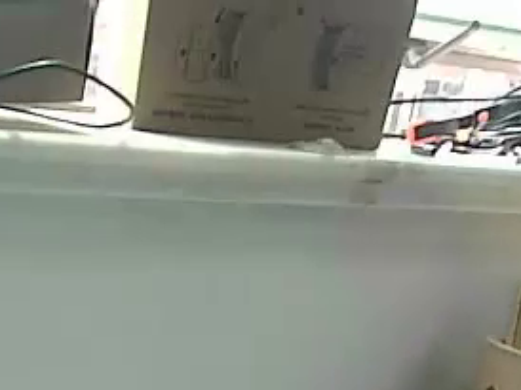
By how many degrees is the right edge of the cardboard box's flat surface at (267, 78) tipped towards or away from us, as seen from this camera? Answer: 29° away from us
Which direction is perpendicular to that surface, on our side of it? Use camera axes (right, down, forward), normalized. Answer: [0.48, 0.16, -0.86]
